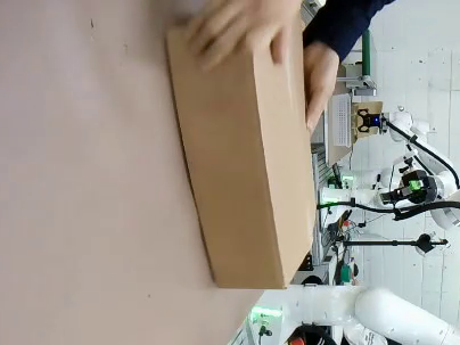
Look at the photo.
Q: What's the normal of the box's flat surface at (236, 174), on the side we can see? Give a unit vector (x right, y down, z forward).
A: [-0.39, 0.34, -0.86]
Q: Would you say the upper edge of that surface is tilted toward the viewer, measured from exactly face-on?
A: Yes
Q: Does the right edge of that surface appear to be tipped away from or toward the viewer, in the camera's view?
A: Toward
